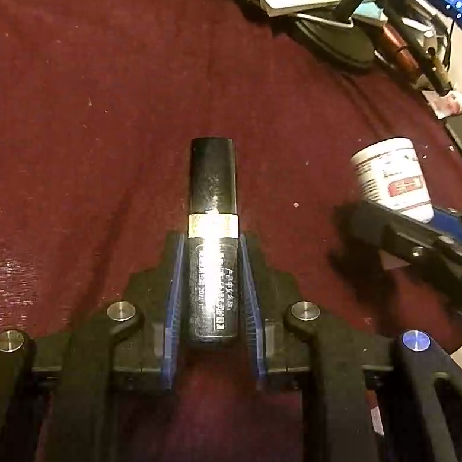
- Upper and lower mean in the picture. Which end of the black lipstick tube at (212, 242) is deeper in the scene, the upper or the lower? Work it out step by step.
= Ends: lower (212, 345); upper (212, 137)
Axis, upper to lower (right, down, forward): (0.02, 0.93, -0.36)
Result: The upper end
